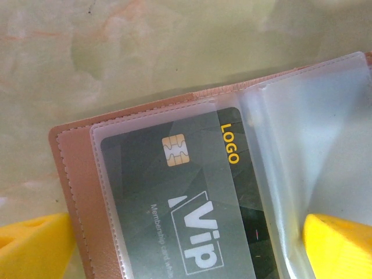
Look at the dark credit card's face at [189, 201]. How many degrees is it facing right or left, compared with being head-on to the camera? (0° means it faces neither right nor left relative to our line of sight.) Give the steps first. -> Normal (right, down, forward): (0.03, 0.00, -1.00)
Result: Right by 3°
